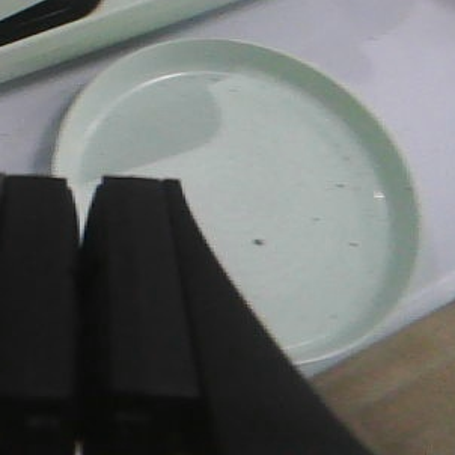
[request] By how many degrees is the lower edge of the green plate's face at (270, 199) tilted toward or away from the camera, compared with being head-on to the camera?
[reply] 28° toward the camera.
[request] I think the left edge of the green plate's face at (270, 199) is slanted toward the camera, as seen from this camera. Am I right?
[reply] Yep.
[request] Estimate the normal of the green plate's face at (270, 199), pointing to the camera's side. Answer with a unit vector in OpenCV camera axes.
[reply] (0.19, -0.42, -0.89)
